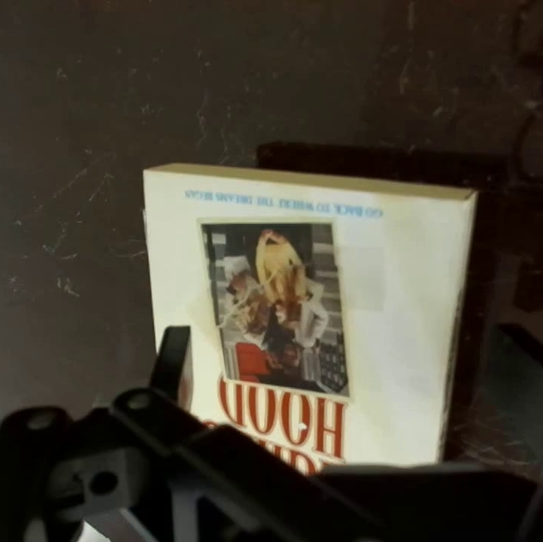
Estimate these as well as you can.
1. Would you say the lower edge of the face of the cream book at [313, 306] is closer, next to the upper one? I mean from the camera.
nope
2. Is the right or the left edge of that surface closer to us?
the right edge
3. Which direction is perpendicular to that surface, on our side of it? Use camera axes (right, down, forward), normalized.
[-0.44, 0.30, -0.85]
